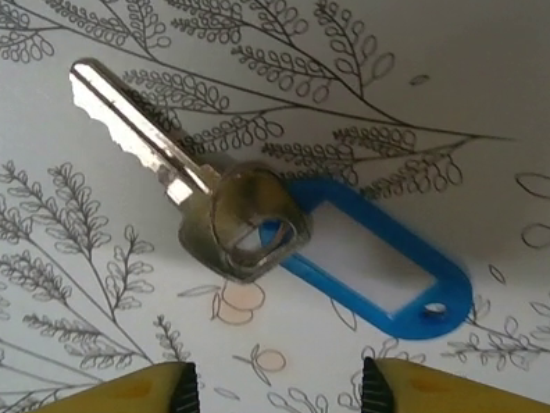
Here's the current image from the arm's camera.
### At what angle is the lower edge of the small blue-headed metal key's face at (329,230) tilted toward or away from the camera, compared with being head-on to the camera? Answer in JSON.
{"direction": "away", "degrees": 33}

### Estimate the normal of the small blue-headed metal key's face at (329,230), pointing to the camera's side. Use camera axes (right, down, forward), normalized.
[-0.06, 0.51, -0.86]

